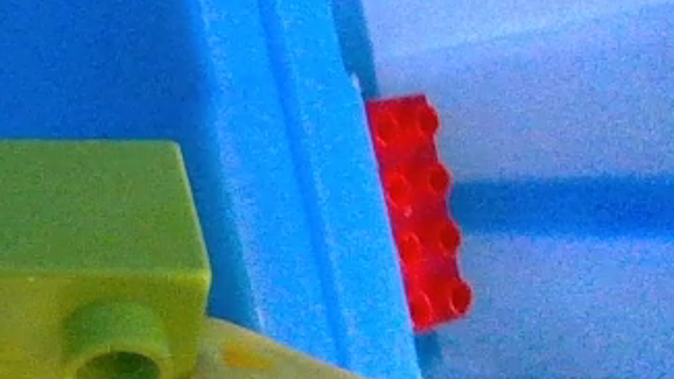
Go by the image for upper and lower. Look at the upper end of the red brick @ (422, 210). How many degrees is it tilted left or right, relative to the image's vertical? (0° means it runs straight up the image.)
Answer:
13° left.
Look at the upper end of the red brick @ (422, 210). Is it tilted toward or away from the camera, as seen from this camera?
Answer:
Toward the camera.
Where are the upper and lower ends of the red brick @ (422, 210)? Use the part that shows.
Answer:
(396, 96) and (448, 331)
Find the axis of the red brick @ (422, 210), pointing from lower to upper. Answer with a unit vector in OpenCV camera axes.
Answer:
[-0.18, -0.97, -0.14]
